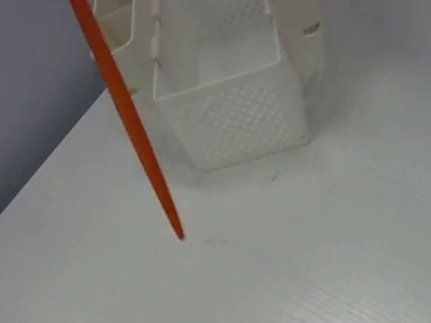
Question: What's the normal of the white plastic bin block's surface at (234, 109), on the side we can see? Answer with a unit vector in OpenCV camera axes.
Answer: [0.01, 0.74, -0.67]

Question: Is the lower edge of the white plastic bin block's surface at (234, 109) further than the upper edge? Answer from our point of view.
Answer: yes

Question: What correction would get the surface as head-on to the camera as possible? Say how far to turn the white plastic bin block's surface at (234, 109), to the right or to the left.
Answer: turn it 2 degrees left

